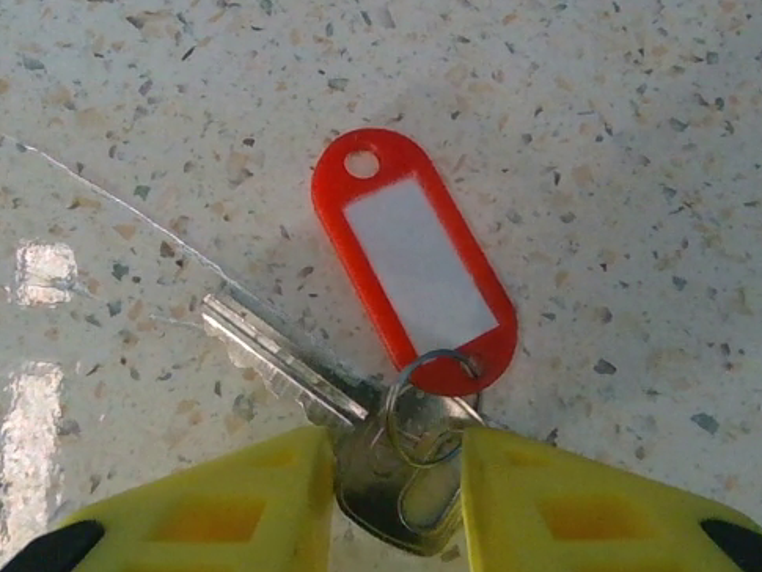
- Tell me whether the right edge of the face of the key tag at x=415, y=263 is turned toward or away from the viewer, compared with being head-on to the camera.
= Away
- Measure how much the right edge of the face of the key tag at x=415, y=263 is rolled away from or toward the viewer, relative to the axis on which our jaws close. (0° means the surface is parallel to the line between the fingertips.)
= Away by 8°
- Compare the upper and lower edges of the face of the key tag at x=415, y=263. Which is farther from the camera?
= Upper
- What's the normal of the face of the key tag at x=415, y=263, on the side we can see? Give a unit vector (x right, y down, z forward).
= x=0.11, y=-0.20, z=-0.97
